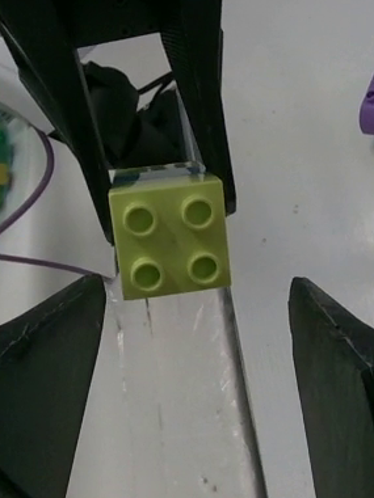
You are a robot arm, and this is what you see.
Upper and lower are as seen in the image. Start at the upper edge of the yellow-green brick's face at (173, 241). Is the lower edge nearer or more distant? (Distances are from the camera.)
More distant
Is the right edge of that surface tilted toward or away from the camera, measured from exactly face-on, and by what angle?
8 degrees away
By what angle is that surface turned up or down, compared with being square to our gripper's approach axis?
40 degrees up
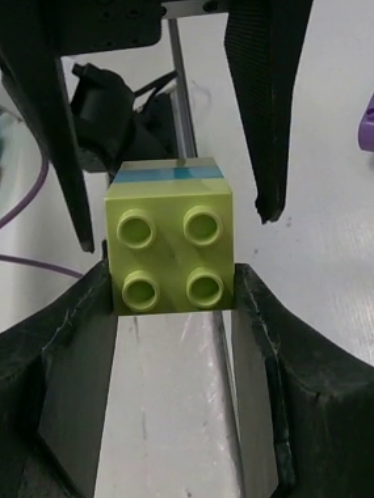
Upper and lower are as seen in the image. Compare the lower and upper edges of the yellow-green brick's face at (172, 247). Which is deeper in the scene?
Lower
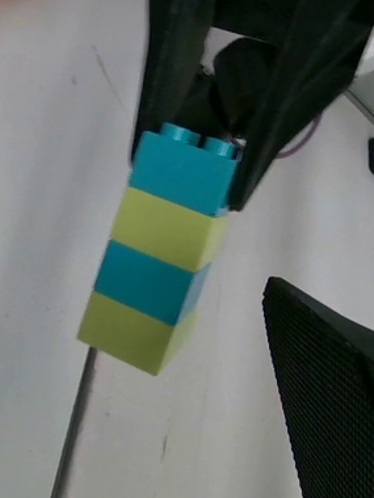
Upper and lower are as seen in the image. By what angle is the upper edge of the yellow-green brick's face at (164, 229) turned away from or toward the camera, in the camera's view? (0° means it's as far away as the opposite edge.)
5 degrees toward
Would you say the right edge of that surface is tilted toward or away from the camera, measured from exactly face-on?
Toward
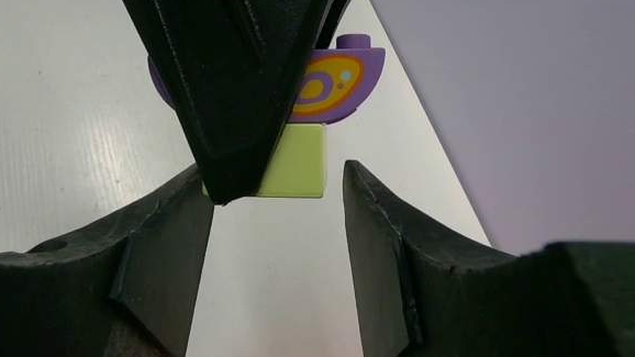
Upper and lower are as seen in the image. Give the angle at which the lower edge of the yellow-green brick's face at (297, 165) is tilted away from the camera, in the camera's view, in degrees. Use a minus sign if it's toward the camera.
7
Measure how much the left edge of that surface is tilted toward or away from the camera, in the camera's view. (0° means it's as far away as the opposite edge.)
3 degrees away
